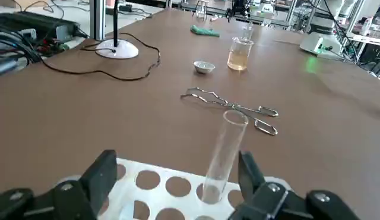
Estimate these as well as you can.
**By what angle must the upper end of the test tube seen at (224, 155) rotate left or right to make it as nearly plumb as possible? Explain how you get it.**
Ends: upper (238, 111); lower (209, 204)
Axis, lower to upper (right, down, forward): [0.17, -0.83, -0.52]
Up: [0.15, -0.84, -0.51]
Result: Turn it 1 degree left.

